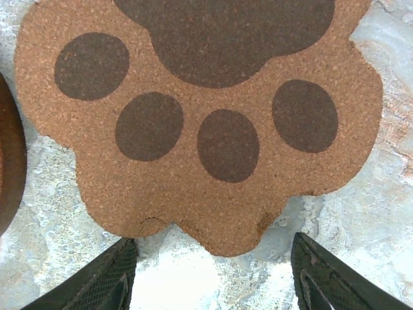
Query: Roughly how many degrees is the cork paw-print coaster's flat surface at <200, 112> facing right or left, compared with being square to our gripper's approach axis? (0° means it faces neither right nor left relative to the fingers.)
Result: 0 degrees
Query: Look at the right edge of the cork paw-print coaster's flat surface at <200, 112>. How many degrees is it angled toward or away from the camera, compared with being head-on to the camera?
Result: Toward by 3 degrees
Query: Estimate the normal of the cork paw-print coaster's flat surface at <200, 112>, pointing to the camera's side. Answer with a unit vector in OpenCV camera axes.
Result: [-0.03, 0.19, -0.98]
